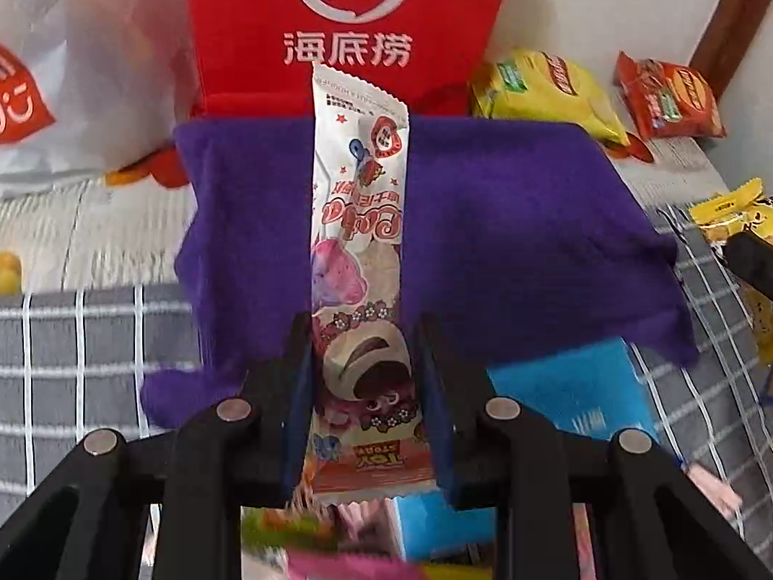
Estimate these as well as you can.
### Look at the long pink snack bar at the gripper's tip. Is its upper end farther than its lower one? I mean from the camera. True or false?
True

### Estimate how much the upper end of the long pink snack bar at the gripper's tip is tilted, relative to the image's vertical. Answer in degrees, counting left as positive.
2

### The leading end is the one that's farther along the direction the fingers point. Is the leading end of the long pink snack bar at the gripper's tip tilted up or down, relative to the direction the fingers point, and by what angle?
54 degrees up

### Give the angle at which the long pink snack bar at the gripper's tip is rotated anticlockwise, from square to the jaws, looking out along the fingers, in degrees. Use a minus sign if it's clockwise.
3

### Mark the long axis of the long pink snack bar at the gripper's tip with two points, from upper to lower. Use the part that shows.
(352, 62) and (370, 500)

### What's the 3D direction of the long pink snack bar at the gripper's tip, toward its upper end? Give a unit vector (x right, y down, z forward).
x=-0.05, y=-0.98, z=0.19

